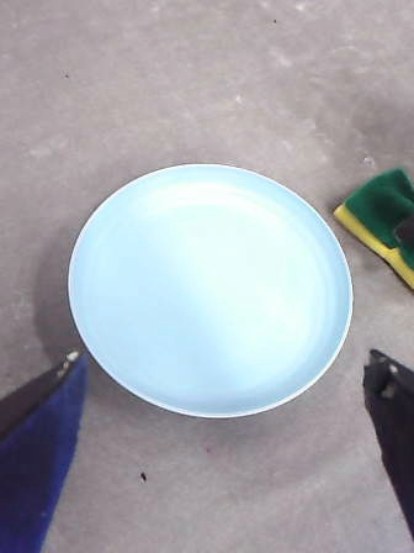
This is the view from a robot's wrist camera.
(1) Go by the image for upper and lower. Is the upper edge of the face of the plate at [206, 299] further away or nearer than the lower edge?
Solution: further away
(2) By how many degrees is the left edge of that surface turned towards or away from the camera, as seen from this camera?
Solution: 6 deg towards
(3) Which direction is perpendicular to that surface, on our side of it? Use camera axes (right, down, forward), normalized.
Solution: x=0.10, y=-0.46, z=-0.88
